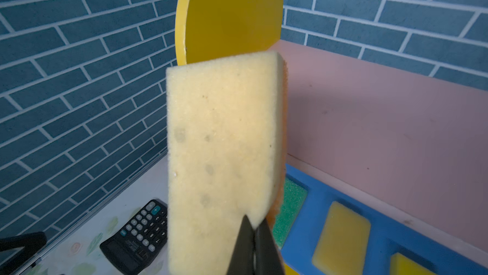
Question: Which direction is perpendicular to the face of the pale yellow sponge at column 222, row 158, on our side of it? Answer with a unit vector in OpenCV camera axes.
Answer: [-0.32, 0.04, -0.94]

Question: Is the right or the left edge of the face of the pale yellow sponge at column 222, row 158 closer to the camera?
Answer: right

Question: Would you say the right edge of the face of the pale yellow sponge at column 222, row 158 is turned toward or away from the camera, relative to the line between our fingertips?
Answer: toward

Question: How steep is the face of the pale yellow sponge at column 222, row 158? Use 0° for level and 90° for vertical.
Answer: 46 deg

